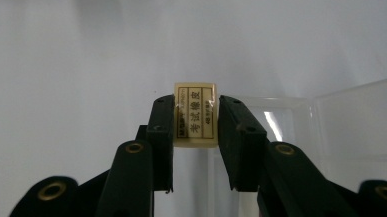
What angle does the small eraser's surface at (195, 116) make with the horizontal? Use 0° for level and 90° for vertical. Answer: 6 degrees.
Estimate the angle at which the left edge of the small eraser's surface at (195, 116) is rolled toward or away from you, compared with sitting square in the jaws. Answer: 5 degrees away from me.
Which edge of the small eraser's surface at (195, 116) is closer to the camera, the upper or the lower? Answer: The lower edge.
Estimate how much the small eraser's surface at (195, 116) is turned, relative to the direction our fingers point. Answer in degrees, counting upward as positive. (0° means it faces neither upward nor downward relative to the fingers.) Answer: 37
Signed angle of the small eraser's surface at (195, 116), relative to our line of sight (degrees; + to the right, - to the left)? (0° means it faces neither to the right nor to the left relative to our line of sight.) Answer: 1
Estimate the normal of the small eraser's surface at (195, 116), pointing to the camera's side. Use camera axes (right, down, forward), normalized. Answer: (0.01, -0.28, -0.96)
